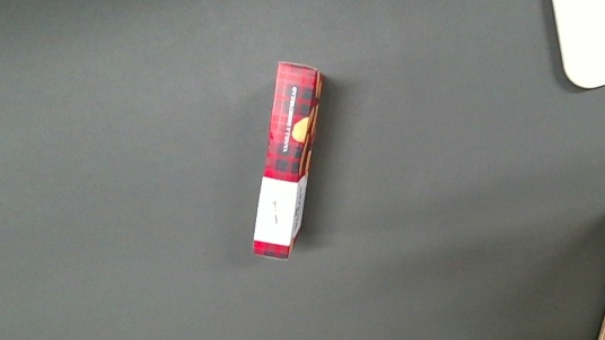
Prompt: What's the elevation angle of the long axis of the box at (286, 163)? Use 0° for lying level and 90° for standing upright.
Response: 0°

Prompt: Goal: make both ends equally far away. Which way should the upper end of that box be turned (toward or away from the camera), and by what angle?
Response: turn it 8° away from the camera

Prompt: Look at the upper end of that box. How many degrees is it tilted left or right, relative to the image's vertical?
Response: 7° right

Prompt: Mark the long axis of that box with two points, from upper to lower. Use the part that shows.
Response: (299, 64) and (275, 258)

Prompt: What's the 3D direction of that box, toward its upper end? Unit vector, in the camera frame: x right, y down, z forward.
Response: x=0.14, y=-0.98, z=-0.13

